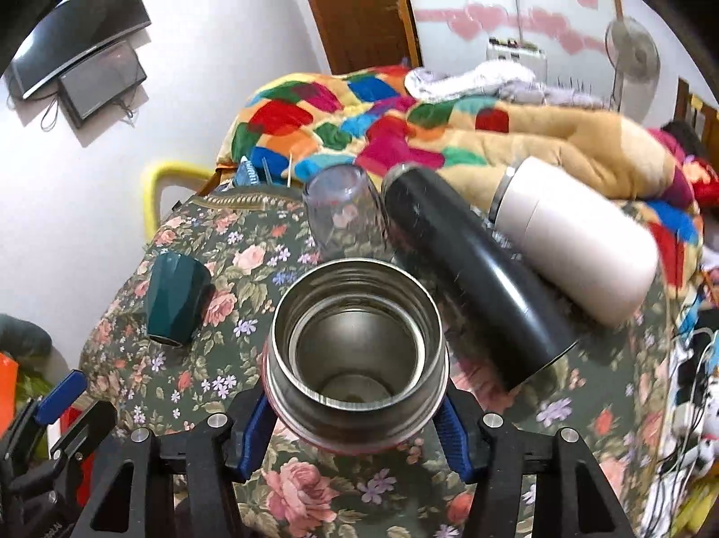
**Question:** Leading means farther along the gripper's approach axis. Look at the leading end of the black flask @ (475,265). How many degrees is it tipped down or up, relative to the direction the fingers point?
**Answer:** 37° up

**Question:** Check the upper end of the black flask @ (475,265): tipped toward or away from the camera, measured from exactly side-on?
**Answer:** away from the camera

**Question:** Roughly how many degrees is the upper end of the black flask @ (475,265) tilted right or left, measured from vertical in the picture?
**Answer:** 39° left

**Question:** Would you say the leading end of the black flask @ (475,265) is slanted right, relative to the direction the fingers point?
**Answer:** nope

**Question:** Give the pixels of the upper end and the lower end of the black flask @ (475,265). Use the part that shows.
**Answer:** (388,173) and (548,367)

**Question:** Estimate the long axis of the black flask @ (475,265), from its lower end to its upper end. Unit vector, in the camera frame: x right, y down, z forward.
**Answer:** (-0.36, -0.68, 0.64)

